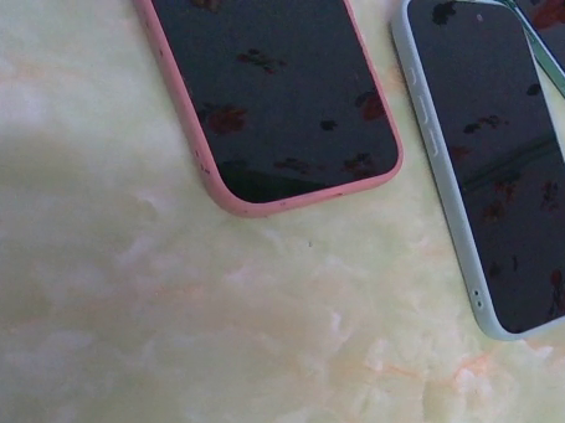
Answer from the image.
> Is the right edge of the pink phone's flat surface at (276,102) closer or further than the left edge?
further
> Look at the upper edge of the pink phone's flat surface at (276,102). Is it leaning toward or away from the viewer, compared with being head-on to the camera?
away
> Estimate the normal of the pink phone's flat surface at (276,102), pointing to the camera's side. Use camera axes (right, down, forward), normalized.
[0.32, -0.32, -0.89]
